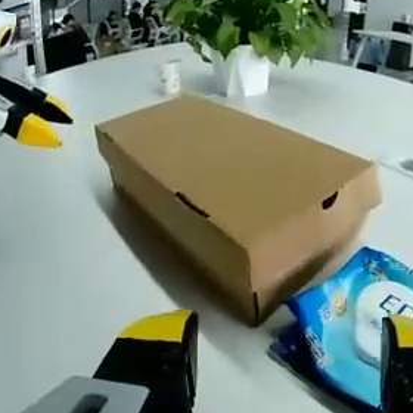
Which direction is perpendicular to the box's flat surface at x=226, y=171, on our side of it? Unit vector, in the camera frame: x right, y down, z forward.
[-0.11, -0.80, -0.60]
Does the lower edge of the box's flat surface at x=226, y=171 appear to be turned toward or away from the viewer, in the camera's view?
toward the viewer
